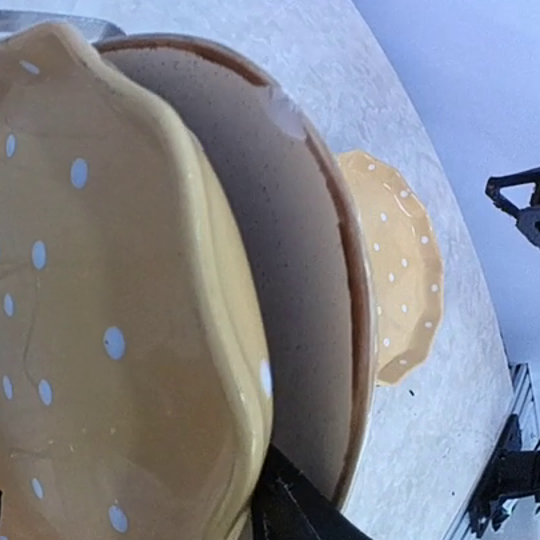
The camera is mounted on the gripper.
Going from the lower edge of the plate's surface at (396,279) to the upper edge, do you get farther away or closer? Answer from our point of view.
Farther away
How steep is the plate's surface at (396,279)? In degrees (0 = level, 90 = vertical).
7°
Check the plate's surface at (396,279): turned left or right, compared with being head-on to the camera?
Right
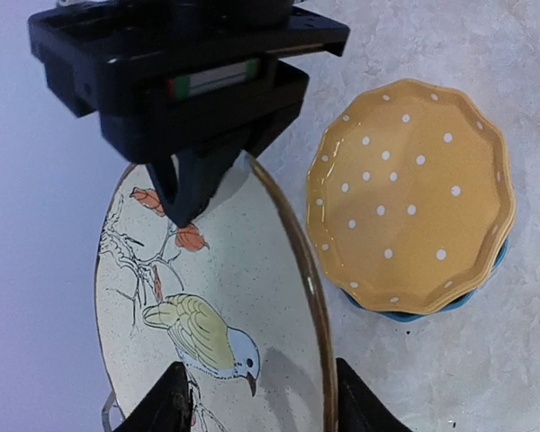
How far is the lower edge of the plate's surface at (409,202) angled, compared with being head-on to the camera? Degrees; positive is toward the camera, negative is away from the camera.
9
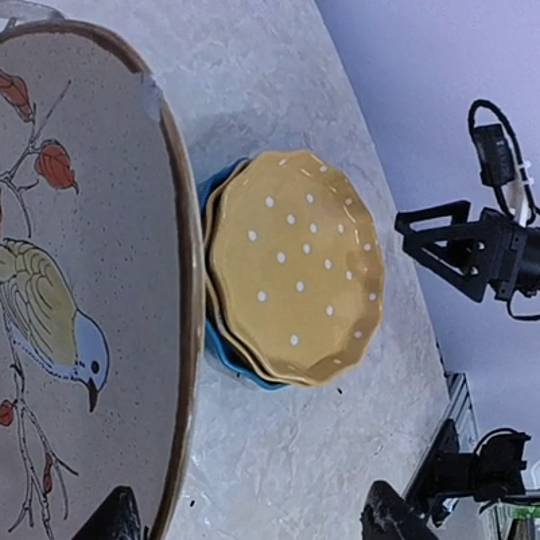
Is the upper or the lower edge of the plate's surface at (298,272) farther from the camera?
Upper
